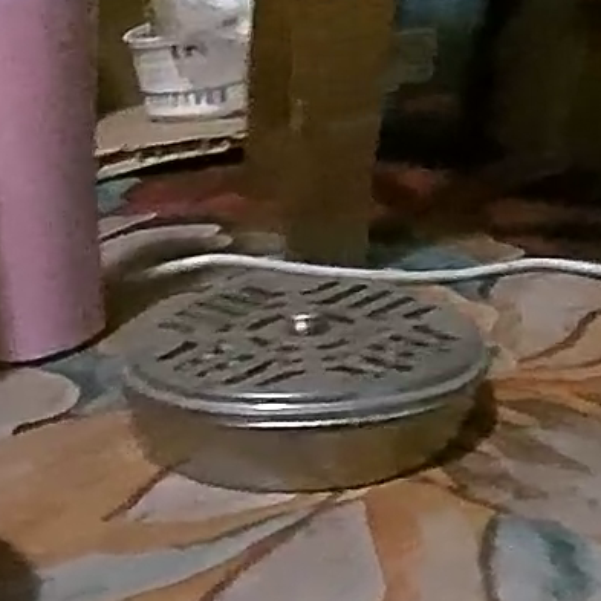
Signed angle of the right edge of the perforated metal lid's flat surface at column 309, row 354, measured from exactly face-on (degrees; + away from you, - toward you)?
2

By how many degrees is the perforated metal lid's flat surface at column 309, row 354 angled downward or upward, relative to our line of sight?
66° up

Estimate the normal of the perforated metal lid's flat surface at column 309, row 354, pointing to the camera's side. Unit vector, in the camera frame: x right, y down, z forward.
[0.01, -0.93, -0.36]

